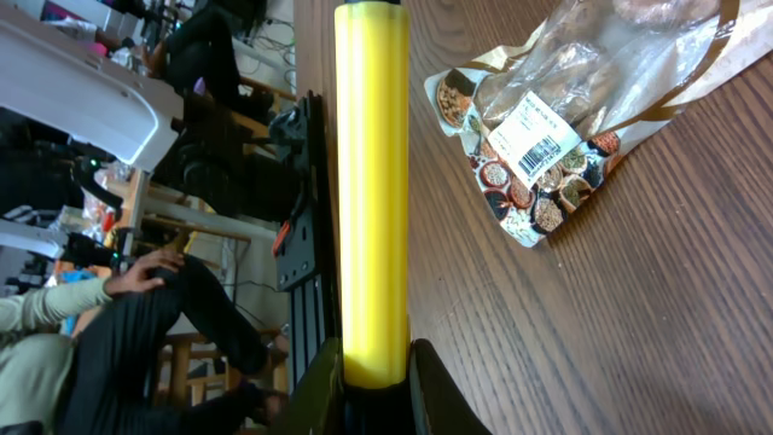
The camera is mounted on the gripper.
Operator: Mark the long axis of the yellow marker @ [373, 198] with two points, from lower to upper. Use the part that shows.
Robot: [376, 388] and [370, 1]
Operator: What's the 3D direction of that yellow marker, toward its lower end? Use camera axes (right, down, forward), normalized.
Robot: [0.01, 0.99, 0.10]
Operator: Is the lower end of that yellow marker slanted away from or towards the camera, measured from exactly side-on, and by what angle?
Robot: away by 4 degrees
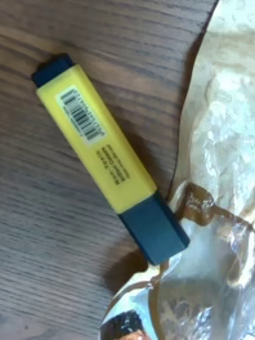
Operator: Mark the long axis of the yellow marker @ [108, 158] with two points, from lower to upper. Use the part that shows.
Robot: [170, 258] and [48, 62]
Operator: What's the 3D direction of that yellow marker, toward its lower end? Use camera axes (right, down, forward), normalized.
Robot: [0.52, 0.83, 0.19]
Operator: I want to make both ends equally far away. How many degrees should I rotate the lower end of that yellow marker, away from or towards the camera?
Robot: turn it towards the camera by 9 degrees
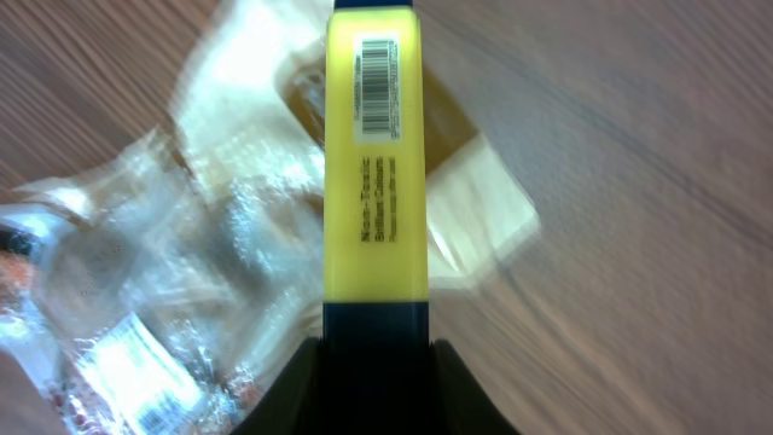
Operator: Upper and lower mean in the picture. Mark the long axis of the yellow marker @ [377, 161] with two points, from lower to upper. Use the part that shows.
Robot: [374, 302] and [380, 7]
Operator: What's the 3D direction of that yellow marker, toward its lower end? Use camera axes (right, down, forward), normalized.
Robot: [-0.02, 0.98, -0.19]
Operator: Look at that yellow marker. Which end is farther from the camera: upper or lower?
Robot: upper
